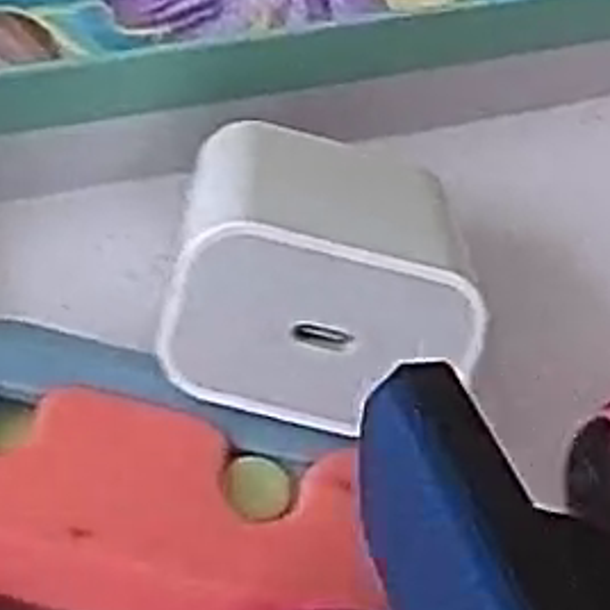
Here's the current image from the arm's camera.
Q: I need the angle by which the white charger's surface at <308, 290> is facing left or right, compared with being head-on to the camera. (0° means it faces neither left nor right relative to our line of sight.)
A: Right by 2°.
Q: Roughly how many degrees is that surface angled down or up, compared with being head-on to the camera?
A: Down by 25°.
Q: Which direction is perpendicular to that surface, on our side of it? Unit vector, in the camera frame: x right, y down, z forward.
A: x=0.03, y=0.43, z=-0.90
